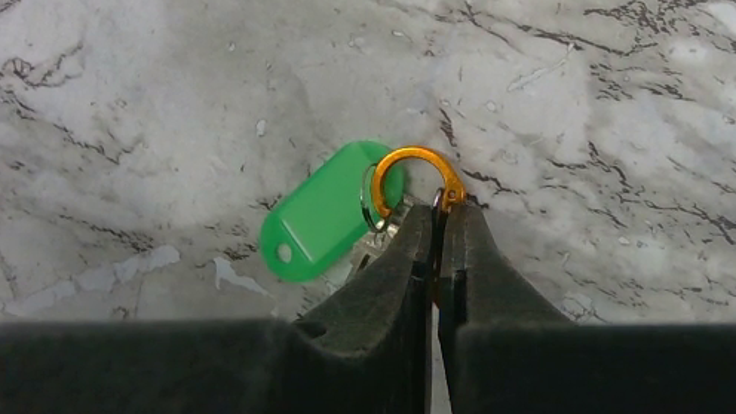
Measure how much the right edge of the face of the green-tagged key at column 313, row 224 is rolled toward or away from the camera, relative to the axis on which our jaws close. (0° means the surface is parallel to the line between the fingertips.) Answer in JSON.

{"direction": "toward", "degrees": 13}

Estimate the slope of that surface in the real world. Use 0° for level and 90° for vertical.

5 degrees

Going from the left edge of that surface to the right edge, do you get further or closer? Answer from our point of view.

Closer

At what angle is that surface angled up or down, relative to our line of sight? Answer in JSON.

{"direction": "down", "degrees": 12}

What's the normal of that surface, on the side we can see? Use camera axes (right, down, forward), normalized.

(-0.37, 0.15, -0.92)

